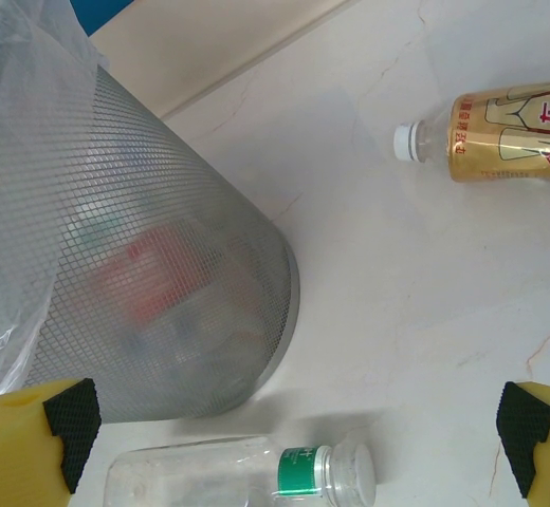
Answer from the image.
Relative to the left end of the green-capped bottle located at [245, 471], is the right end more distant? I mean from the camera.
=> no
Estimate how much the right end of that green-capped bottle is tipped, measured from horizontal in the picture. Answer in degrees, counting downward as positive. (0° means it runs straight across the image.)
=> 0
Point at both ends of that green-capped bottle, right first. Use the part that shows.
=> [374, 471] and [107, 470]
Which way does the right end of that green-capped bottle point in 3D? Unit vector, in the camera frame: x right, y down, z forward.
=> x=0.89, y=-0.19, z=-0.41
